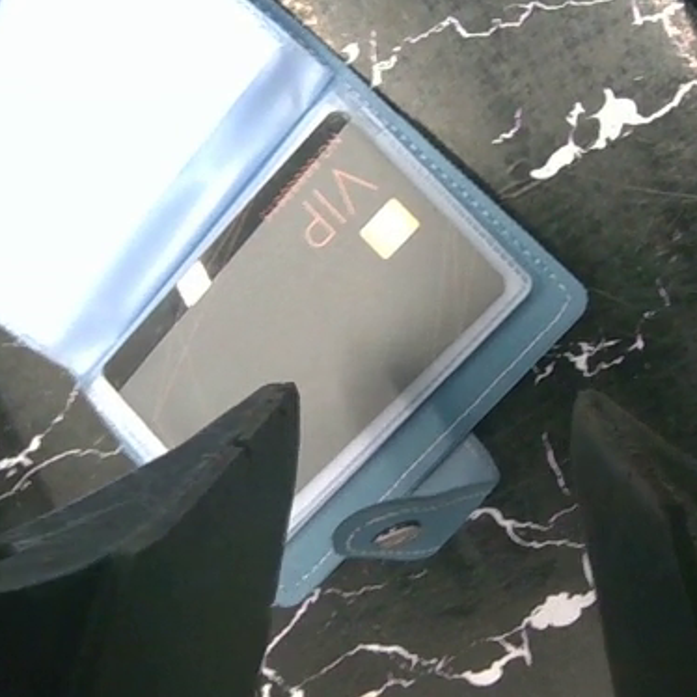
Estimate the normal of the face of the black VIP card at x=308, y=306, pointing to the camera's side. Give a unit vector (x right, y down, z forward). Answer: [-0.31, 0.16, -0.94]
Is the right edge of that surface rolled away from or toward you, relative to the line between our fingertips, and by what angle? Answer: Toward by 12°
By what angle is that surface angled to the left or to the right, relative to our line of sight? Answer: Left by 21°
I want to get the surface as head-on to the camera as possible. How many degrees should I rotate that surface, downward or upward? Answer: Turn it up by 7°
